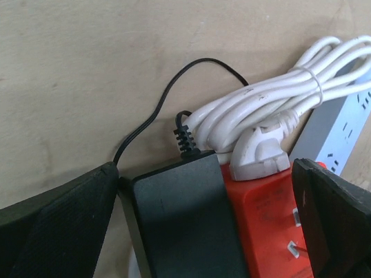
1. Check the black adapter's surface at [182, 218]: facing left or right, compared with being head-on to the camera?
right
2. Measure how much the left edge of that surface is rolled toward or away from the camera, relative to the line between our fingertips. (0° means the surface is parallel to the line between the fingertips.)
25 deg toward
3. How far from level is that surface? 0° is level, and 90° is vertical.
22 deg
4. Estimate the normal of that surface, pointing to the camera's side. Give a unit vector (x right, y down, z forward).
[0.31, -0.06, -0.95]
